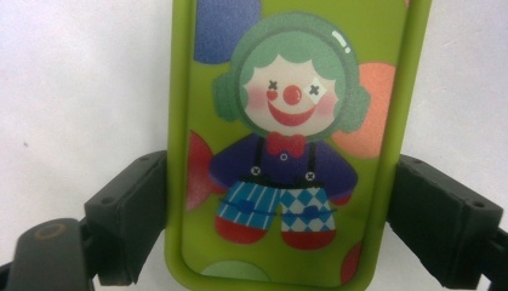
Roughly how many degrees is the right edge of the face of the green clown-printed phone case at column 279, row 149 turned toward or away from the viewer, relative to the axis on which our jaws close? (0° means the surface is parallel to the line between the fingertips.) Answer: 2 degrees toward the viewer
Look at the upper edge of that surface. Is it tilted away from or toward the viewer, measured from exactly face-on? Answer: toward the viewer
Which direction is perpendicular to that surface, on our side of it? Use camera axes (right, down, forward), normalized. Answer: (-0.02, 0.18, -0.98)
